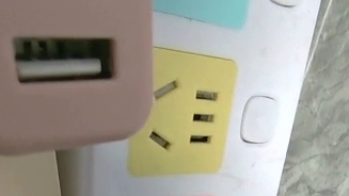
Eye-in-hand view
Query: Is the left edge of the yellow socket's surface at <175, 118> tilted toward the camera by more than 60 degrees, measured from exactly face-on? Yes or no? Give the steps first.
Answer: Normal (right, down, forward): (0.57, 0.15, -0.80)
Result: no
